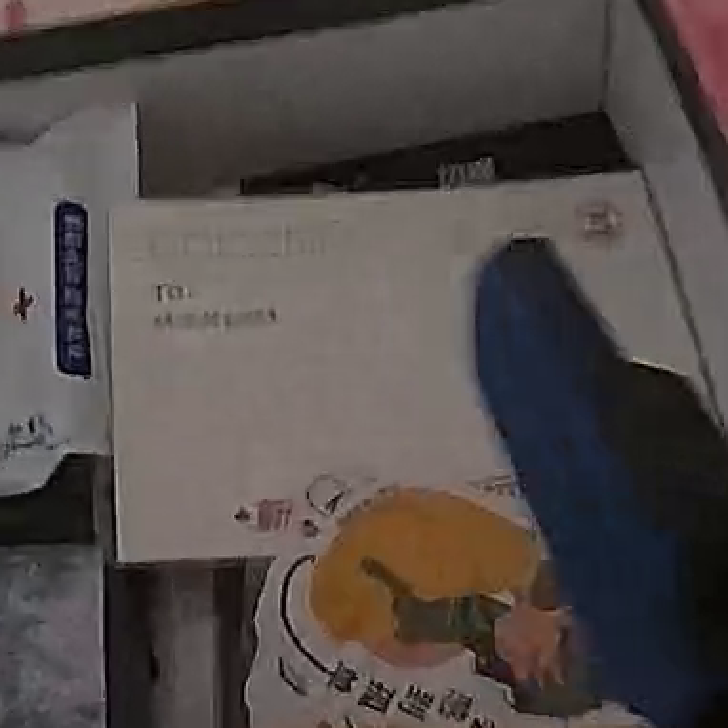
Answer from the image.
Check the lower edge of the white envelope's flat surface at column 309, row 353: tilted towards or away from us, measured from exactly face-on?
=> towards
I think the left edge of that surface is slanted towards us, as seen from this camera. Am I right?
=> yes
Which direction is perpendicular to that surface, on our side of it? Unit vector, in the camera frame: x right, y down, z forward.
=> [0.17, -0.39, -0.90]
